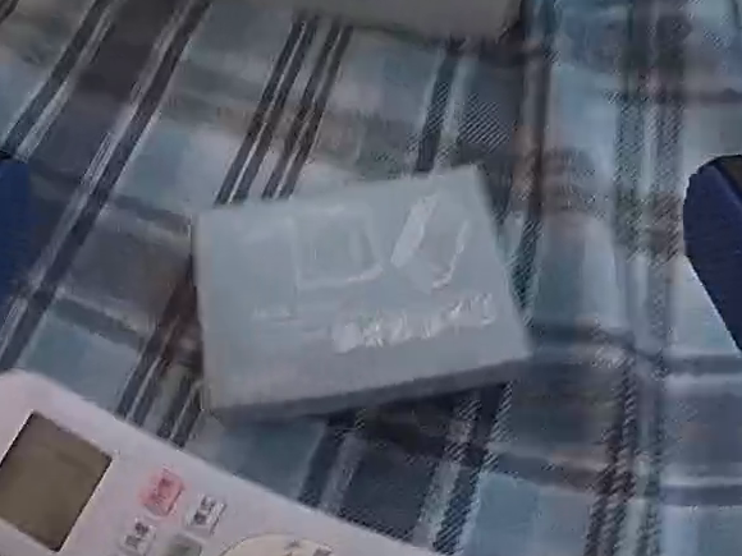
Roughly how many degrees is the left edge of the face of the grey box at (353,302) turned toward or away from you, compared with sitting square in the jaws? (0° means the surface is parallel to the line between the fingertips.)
1° away from me.
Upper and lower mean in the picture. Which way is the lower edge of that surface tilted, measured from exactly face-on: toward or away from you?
Toward me.
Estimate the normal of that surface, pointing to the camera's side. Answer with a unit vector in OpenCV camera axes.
[0.00, -0.36, -0.93]
